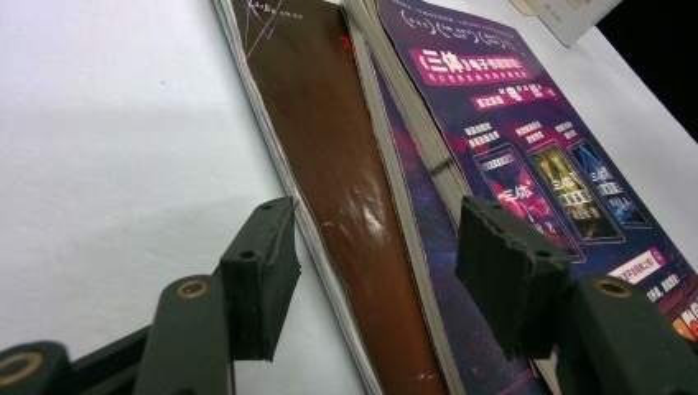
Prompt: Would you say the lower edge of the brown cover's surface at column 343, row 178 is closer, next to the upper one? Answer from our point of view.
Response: yes

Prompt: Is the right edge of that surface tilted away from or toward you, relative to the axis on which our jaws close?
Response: away

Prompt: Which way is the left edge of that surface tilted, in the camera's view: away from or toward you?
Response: toward

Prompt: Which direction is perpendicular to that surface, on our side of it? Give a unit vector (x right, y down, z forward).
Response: (0.48, -0.48, -0.73)

